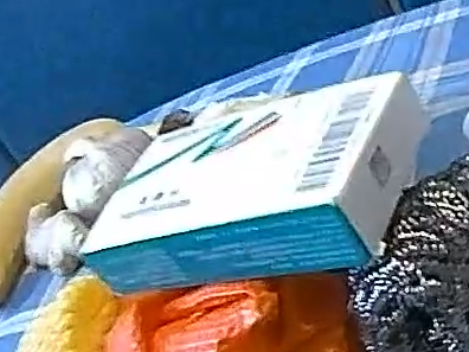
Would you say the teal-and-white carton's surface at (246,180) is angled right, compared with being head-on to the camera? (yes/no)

No.

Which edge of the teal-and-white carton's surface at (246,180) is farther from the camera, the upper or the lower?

The upper edge.

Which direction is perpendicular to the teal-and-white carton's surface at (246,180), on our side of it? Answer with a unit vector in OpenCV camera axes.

x=-0.53, y=-0.72, z=-0.45

